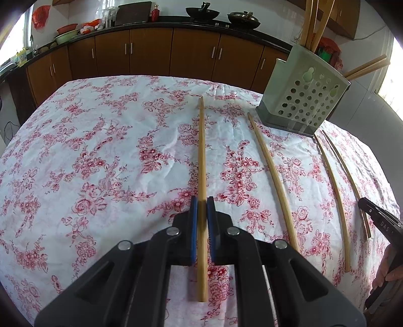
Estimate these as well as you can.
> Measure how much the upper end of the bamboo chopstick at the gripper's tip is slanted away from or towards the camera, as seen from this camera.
Away from the camera by 42°.
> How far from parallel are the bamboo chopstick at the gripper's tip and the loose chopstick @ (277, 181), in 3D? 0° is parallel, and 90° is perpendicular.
3°.
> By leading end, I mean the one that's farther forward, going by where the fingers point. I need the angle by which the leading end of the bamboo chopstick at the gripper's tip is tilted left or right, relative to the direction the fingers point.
0°.
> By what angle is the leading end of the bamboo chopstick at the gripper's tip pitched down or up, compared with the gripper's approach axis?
Up by 36°.
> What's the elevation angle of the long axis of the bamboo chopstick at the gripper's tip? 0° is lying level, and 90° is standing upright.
0°.
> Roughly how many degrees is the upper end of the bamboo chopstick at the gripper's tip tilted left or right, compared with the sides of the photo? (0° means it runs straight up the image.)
0°.
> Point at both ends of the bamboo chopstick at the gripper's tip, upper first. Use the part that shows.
(201, 96) and (202, 302)
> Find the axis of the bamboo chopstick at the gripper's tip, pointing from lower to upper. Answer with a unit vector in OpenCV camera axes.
x=0.00, y=-0.78, z=0.63
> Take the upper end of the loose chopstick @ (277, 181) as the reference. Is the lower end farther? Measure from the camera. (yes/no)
No.
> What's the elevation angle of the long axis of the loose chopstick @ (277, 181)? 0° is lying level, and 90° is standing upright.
0°.
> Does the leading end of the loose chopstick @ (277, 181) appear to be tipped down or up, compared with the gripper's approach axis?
Up.
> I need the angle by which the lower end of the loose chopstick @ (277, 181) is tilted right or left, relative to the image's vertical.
Right by 19°.
